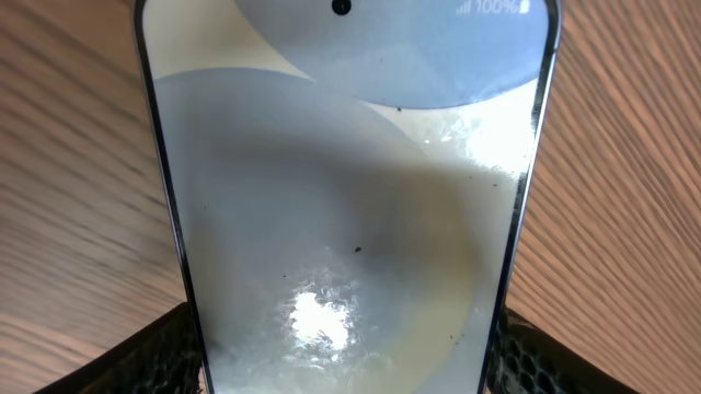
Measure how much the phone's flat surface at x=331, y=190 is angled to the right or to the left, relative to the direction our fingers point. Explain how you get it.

Normal (right, down, forward): [-0.01, 0.34, -0.94]
Fingers: [0.01, -0.44, 0.90]
Result: 0 degrees.

